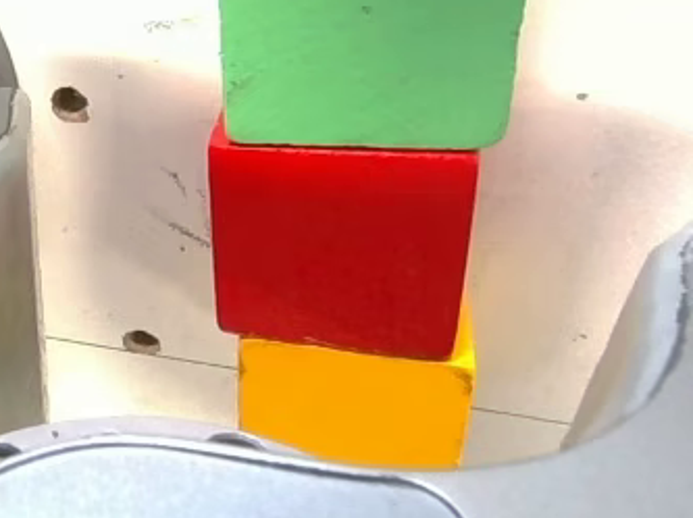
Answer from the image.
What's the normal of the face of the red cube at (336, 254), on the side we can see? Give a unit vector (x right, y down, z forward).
[-0.03, 0.59, -0.81]
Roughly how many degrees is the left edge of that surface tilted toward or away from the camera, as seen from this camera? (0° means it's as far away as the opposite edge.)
3 degrees away
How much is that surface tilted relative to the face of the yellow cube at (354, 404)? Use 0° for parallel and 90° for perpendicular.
2 degrees
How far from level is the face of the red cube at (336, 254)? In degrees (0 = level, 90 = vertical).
0 degrees
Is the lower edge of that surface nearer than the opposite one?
No
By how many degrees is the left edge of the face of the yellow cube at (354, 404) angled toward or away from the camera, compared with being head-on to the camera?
2 degrees away
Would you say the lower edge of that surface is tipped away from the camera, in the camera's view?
Yes
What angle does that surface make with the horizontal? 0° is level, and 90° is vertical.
2 degrees
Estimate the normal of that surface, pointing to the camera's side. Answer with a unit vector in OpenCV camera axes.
[-0.01, 0.62, -0.79]
